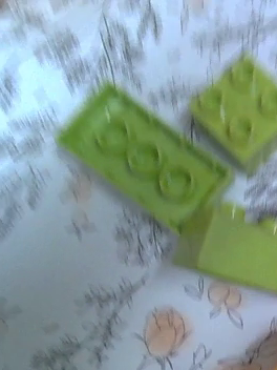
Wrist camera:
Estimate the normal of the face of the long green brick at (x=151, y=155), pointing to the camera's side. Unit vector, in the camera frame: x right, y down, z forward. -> x=-0.30, y=-0.33, z=-0.90
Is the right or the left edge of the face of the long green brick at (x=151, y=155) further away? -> Left
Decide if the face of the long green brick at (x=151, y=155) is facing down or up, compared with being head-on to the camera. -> Up
